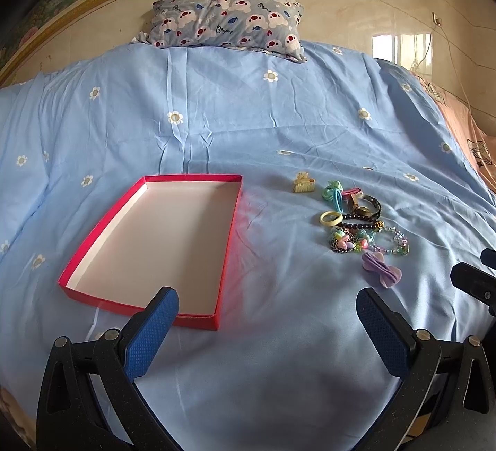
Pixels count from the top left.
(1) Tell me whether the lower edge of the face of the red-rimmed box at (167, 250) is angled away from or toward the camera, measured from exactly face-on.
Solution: Toward
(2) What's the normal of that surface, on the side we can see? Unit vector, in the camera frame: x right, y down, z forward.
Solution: [-0.02, -0.79, -0.61]
